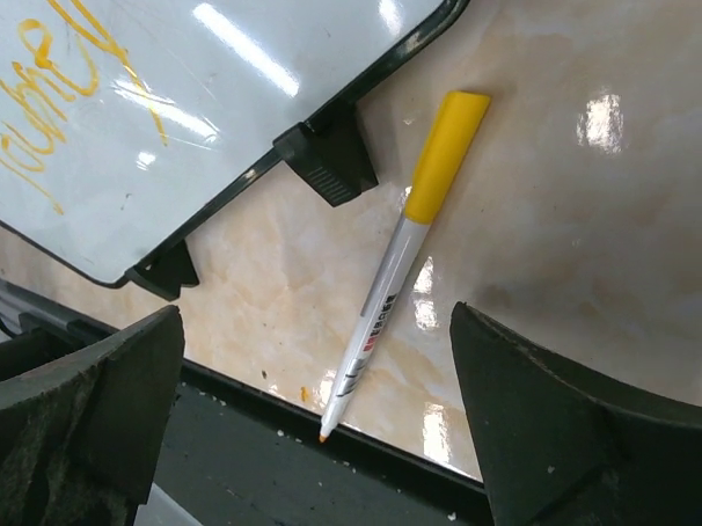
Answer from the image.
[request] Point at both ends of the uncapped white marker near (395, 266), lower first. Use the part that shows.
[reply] (320, 441) and (470, 88)
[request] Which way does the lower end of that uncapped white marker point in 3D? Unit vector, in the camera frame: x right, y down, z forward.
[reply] [-0.28, 0.80, 0.53]
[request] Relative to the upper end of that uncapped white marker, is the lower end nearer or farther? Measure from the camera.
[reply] farther
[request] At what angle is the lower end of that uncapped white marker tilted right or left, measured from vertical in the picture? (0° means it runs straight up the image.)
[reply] left by 23°
